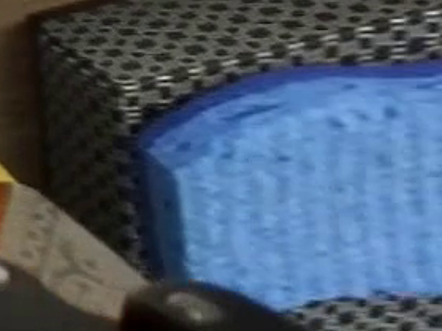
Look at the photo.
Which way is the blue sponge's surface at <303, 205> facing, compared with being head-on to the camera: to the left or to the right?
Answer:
right
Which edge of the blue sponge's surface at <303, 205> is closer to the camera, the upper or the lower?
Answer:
upper
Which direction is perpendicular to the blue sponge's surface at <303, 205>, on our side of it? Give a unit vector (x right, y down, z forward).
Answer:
x=0.51, y=0.43, z=-0.74
